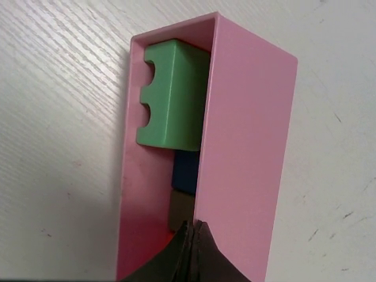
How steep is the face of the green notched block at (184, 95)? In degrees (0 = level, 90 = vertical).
14°

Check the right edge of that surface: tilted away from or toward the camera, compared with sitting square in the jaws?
Away from the camera

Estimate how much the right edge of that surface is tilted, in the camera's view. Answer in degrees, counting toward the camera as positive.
-31

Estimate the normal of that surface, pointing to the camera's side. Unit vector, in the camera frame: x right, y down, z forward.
[0.52, 0.10, -0.85]

